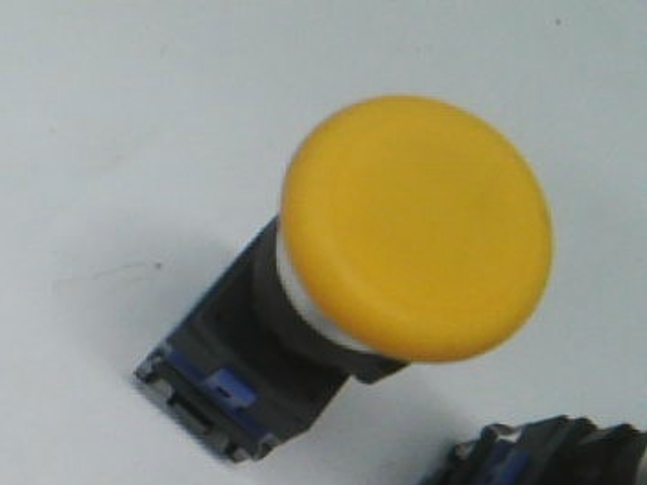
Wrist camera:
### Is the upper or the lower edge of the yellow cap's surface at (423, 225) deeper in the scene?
Upper.

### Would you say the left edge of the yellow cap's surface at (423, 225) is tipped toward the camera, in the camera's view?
Yep.

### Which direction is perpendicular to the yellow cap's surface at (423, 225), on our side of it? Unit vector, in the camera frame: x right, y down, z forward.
(0.40, -0.38, -0.83)

